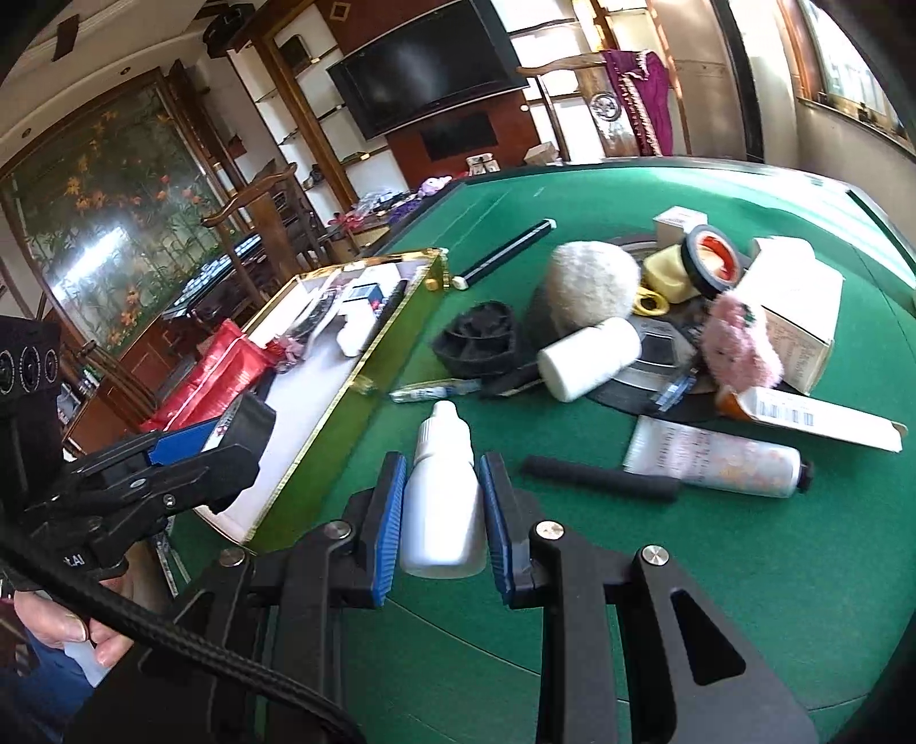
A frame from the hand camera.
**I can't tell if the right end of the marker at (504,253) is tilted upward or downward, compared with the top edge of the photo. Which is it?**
Upward.

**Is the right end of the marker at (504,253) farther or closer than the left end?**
Farther.

